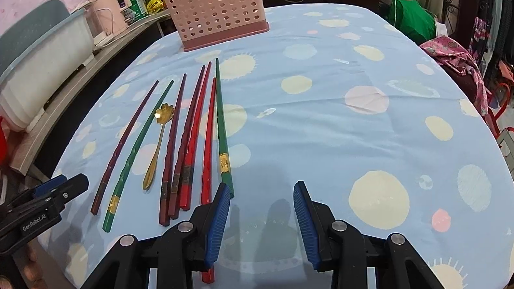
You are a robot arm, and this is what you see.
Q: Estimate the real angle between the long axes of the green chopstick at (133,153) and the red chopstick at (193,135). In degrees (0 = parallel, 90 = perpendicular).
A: 8 degrees
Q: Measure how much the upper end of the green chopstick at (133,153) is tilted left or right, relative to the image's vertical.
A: Right by 24 degrees
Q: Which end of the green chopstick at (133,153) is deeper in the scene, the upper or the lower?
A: The upper end
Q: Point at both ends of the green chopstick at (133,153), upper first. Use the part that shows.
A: (173,80) and (105,231)
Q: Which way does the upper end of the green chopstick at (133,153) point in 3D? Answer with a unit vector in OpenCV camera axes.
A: [0.05, -0.77, 0.63]
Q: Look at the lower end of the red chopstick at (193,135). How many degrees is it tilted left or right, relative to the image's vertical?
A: Left by 10 degrees
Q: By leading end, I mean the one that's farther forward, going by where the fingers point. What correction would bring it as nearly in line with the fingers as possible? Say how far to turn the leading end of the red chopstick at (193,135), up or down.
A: Turn it down by 33 degrees
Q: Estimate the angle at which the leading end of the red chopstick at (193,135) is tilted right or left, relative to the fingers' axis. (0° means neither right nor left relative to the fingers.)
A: Left by 6 degrees
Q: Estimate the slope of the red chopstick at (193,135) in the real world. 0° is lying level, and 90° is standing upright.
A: 1 degree
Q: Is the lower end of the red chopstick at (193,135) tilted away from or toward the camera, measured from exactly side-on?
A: Toward the camera
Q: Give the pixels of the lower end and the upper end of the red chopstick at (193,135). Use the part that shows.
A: (183,210) and (210,61)
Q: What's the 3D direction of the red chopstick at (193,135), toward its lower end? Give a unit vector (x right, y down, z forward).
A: [0.08, 0.75, -0.65]
